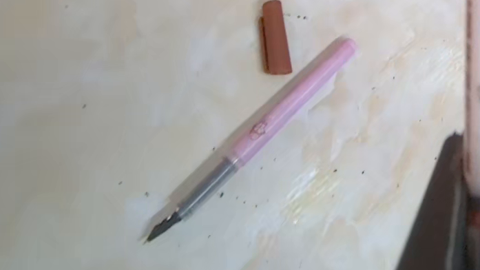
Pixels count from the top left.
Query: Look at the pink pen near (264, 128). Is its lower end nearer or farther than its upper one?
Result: nearer
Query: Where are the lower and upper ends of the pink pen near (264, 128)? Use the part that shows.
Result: (149, 244) and (351, 39)
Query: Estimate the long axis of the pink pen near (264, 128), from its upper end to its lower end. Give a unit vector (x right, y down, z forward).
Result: [-0.72, 0.68, -0.14]
